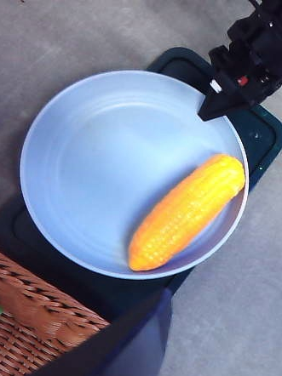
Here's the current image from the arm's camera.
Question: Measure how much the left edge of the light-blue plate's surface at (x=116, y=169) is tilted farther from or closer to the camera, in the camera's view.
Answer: 3° farther

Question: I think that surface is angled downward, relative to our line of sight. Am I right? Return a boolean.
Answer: False

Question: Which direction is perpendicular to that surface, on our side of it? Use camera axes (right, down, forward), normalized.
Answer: [0.00, -0.29, -0.96]

